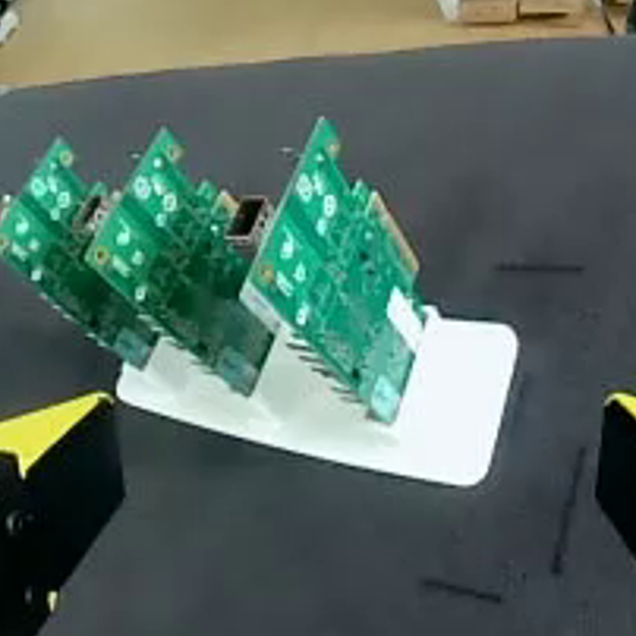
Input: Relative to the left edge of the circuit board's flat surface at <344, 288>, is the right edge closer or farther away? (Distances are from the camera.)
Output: Farther away
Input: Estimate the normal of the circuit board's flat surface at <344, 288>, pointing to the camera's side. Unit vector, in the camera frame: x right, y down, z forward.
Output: [0.83, 0.09, -0.55]
